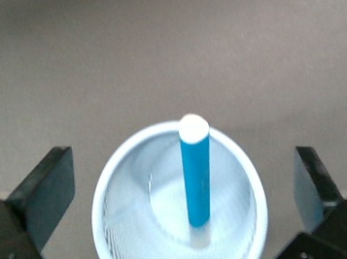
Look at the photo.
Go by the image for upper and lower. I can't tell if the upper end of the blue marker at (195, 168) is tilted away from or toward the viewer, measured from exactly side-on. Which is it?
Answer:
Toward the viewer
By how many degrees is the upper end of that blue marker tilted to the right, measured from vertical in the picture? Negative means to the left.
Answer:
-4
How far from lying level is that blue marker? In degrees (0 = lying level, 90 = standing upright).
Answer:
60 degrees
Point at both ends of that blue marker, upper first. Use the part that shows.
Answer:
(191, 114) and (200, 227)
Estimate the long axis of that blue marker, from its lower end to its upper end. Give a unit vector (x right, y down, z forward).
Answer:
[-0.08, -0.54, -0.84]
